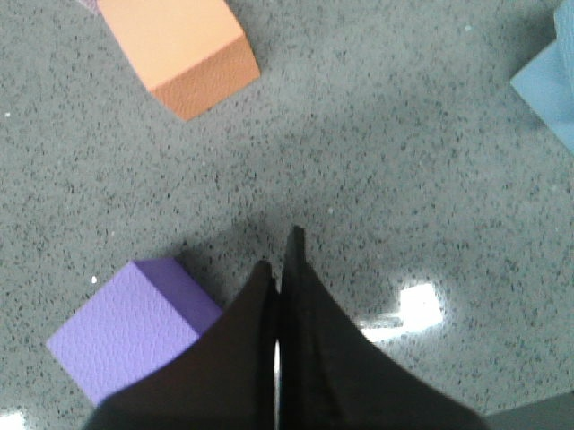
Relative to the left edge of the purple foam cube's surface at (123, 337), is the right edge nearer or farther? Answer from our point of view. nearer
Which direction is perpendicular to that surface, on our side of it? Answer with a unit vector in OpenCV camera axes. x=-0.12, y=-0.07, z=-0.99
